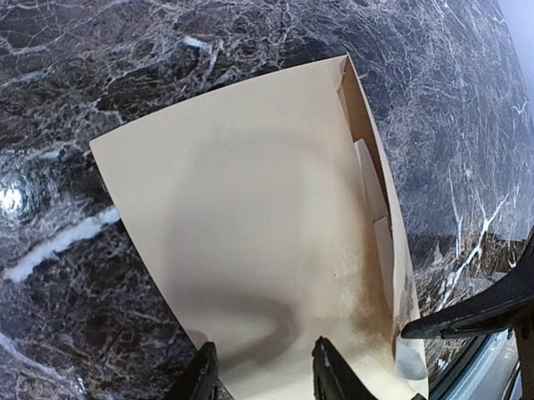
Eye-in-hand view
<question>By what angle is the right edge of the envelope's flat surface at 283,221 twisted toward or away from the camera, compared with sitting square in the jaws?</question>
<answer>26° away</answer>
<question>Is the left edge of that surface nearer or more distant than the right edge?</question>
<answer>nearer</answer>
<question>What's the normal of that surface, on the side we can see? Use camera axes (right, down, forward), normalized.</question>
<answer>[0.45, -0.01, -0.89]</answer>
